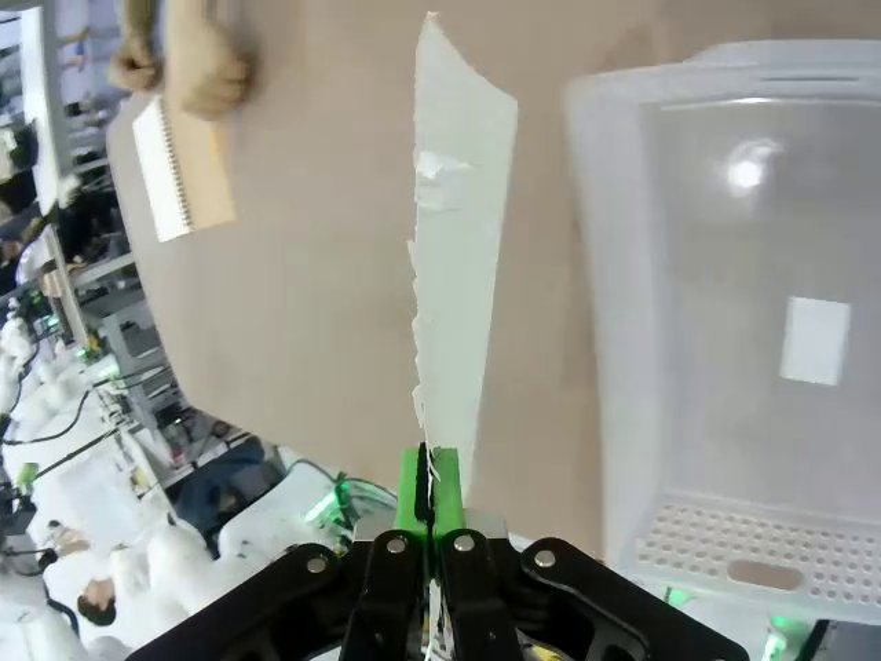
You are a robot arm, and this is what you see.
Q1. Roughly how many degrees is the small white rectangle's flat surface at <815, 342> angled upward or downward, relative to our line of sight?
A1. 24 degrees down

